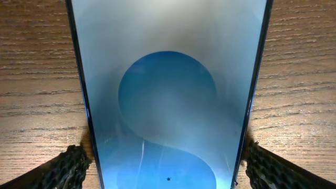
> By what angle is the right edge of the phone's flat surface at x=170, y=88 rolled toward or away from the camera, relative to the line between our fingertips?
0°.
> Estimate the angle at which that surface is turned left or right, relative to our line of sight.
1° right.
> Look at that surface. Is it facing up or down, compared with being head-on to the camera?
Down.
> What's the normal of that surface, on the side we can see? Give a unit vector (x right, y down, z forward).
x=0.00, y=0.32, z=-0.95
